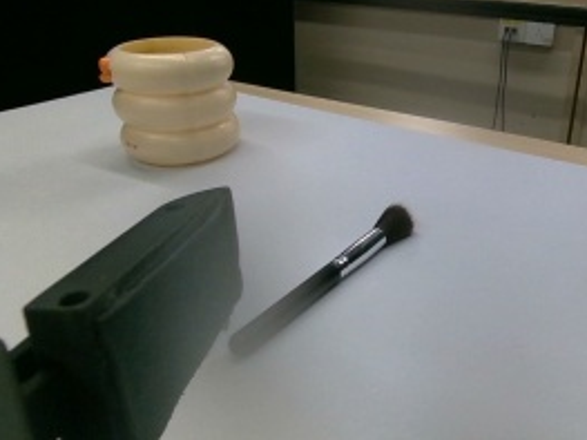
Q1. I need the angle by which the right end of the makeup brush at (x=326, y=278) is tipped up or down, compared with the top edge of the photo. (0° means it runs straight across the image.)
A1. up by 38 deg

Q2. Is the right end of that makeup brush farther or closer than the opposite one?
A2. farther

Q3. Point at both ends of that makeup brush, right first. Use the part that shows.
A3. (x=409, y=214) and (x=232, y=350)

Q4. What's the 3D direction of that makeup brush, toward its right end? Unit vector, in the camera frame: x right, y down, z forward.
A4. (0.71, -0.42, 0.57)

